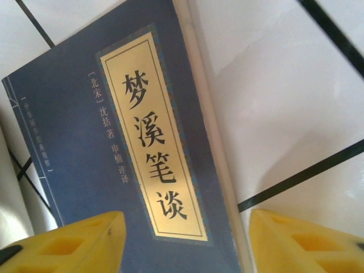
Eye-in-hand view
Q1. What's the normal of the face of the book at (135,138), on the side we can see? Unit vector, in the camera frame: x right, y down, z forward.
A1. x=-0.42, y=0.23, z=-0.87

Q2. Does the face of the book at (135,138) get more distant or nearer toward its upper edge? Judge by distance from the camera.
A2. Nearer

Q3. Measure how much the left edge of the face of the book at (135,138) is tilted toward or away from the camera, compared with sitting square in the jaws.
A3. Away by 25 degrees

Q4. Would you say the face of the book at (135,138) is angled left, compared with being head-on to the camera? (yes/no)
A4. Yes

